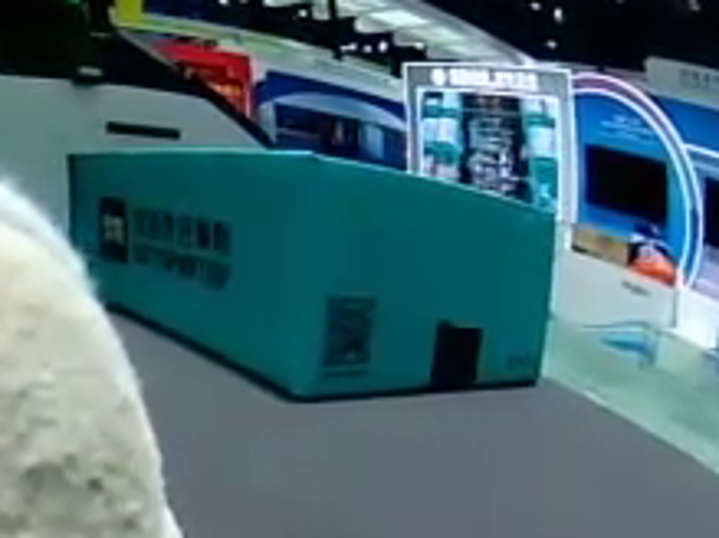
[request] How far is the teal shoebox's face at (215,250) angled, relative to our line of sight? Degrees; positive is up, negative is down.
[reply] 0
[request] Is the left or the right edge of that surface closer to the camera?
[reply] right
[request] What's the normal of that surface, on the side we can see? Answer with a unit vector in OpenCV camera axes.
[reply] x=-0.70, y=-0.02, z=-0.71
